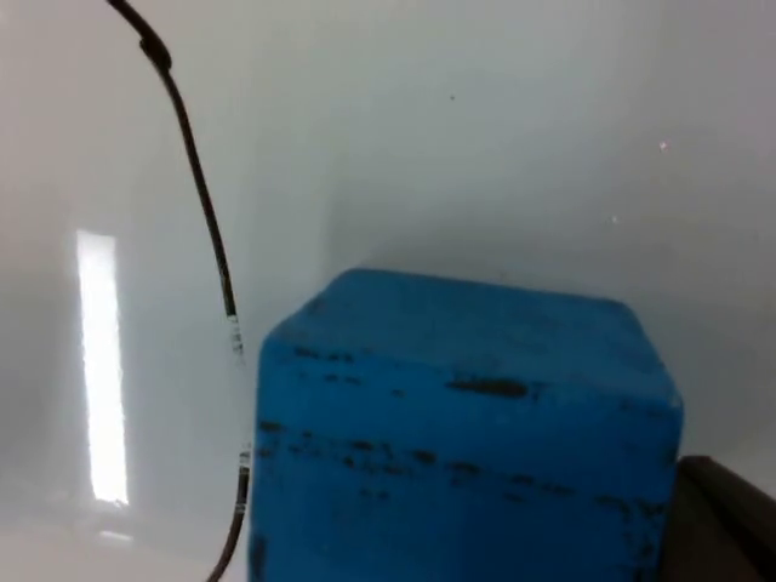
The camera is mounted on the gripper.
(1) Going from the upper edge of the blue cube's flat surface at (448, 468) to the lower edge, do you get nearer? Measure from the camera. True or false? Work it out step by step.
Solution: Normal (right, down, forward): [-0.23, 0.15, -0.96]
Result: false
